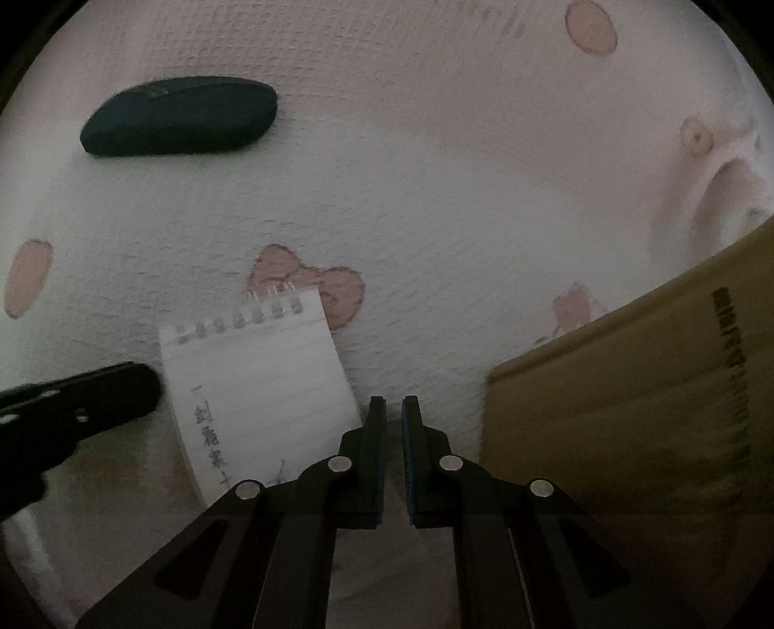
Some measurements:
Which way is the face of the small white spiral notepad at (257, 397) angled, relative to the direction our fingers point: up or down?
up
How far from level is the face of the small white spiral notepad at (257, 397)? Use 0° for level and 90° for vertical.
1°
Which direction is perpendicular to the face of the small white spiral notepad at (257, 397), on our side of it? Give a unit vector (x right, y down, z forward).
x=0.30, y=-0.33, z=-0.89
